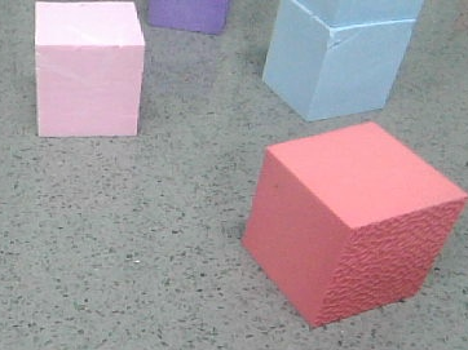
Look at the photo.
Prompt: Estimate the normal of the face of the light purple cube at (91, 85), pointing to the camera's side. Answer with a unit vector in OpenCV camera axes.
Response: x=0.20, y=0.60, z=-0.78

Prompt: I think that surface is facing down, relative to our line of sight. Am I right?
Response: yes

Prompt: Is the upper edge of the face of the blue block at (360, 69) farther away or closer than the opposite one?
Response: closer

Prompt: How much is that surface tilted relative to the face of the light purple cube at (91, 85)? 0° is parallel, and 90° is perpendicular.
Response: 16°

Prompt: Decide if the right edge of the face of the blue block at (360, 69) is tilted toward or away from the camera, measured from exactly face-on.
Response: away

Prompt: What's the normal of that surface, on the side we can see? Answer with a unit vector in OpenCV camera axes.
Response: x=0.46, y=0.57, z=-0.68

